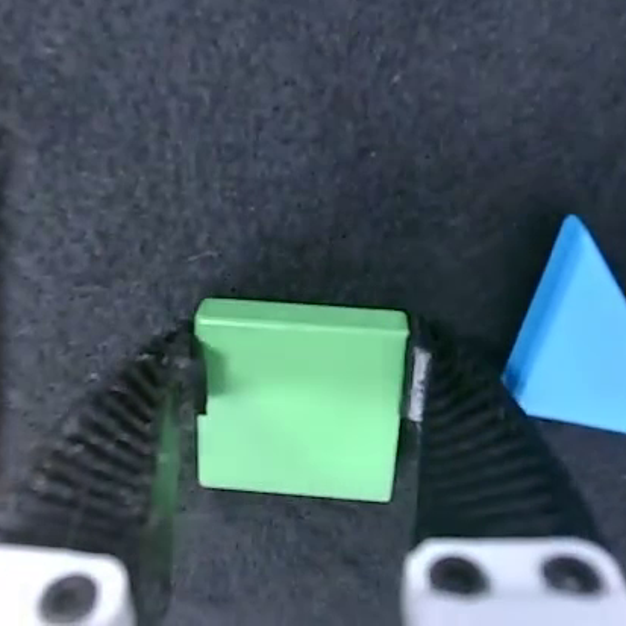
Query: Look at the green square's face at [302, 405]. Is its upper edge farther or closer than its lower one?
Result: Closer.
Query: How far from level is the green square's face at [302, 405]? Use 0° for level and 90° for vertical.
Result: 1°.
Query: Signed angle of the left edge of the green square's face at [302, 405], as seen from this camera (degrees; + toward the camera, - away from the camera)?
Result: -4
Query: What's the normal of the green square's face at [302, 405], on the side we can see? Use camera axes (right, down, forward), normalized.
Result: x=-0.04, y=0.49, z=-0.87
